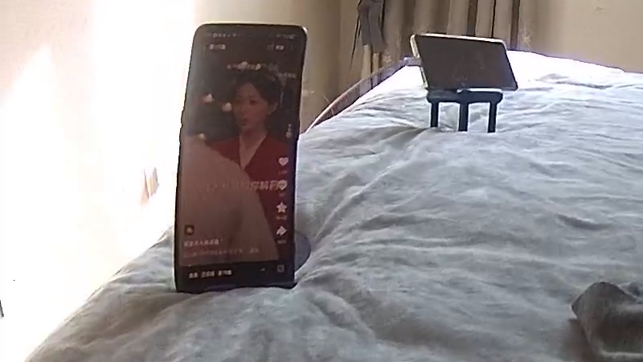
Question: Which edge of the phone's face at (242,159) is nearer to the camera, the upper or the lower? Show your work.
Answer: Normal (right, down, forward): x=0.17, y=-0.18, z=-0.97
Result: the lower edge

